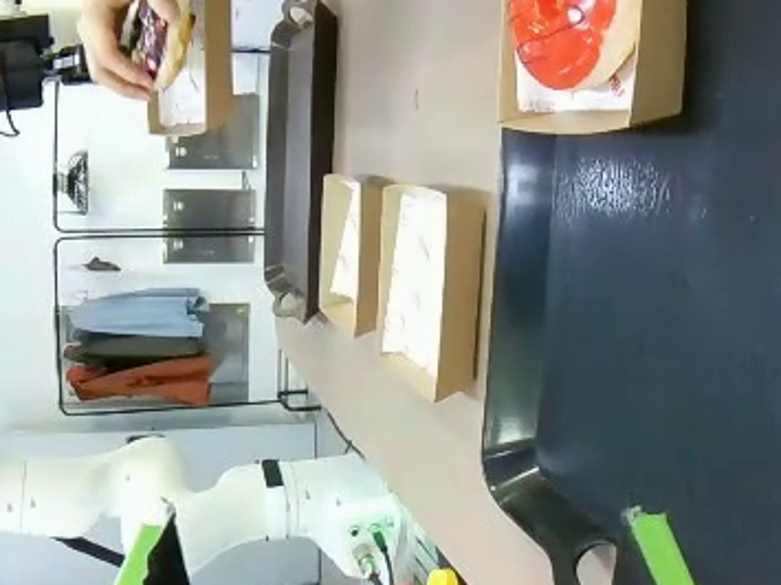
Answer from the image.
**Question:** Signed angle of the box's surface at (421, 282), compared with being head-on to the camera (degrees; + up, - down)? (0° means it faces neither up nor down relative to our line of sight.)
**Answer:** -4

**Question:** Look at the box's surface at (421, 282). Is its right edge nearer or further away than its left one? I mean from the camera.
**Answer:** Nearer

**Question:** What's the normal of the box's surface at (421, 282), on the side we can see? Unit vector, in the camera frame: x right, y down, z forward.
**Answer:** [-0.92, 0.03, -0.38]

